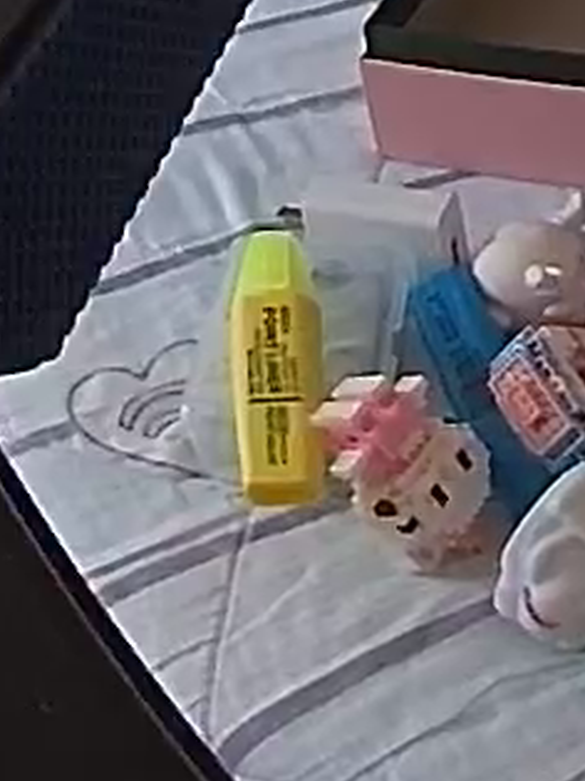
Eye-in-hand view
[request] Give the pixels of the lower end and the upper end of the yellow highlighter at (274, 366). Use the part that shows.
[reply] (281, 506) and (272, 225)
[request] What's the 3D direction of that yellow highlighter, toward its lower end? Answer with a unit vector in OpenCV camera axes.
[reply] (-0.01, 0.76, -0.64)
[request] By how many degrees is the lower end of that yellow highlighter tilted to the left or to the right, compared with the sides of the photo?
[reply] 2° to the right
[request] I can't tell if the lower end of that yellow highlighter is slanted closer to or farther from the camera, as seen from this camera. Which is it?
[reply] closer to the camera
